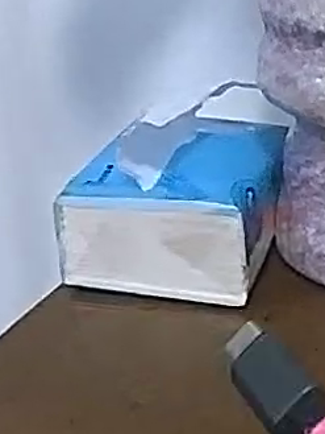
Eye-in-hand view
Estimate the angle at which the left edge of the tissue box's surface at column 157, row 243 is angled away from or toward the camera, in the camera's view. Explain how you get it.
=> Normal (right, down, forward): (-0.31, 0.37, -0.87)
Result: 20 degrees away.
